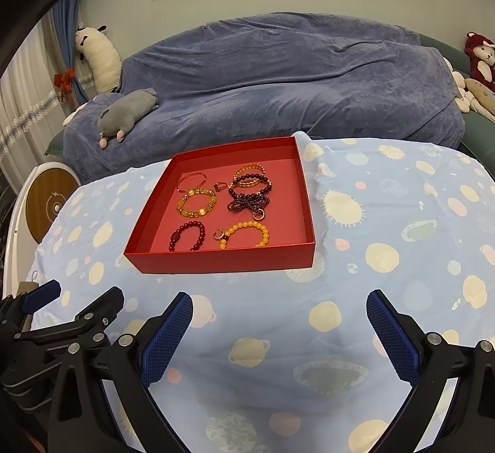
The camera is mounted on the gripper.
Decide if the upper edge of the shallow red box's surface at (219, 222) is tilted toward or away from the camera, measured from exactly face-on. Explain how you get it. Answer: Normal (right, down, forward): [-0.19, -0.64, -0.74]
Result: Away.
